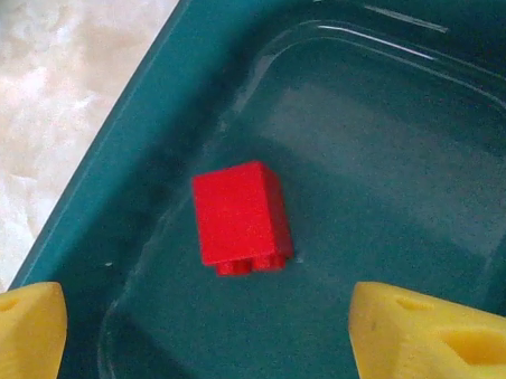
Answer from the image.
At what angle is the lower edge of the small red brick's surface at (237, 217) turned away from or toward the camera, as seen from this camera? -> 6 degrees toward.
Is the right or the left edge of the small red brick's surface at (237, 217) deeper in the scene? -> Left.
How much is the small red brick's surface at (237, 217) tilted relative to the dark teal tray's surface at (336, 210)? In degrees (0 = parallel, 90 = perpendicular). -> 1 degree.
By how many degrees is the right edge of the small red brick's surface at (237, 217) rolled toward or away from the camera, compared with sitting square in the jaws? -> 22 degrees toward.
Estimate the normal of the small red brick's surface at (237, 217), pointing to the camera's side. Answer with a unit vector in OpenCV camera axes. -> x=-0.28, y=-0.16, z=-0.95
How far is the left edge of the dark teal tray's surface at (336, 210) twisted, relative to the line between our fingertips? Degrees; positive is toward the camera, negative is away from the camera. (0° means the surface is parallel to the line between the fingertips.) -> -24
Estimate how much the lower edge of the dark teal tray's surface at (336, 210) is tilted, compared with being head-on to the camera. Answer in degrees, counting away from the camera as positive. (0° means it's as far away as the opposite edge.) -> -6
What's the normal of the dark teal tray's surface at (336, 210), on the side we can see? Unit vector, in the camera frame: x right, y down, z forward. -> x=-0.30, y=-0.15, z=-0.94
